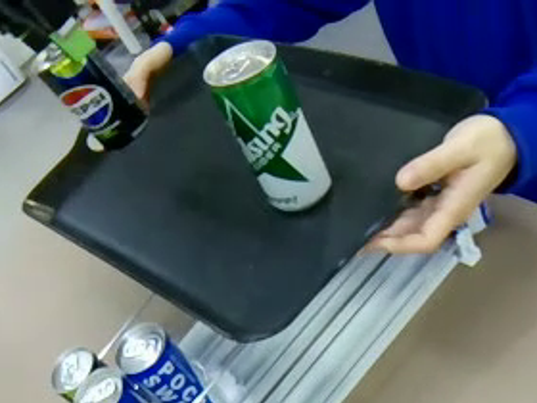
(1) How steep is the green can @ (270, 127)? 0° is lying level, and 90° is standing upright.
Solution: 84°
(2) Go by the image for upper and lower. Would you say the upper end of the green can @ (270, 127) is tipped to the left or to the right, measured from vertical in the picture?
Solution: To the left
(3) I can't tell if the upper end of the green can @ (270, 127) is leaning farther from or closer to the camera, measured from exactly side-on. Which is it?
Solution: Closer to the camera
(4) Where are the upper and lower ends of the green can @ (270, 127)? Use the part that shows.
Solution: (238, 44) and (302, 210)
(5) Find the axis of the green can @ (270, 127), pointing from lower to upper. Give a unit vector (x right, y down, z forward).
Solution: x=-0.32, y=-0.75, z=-0.58
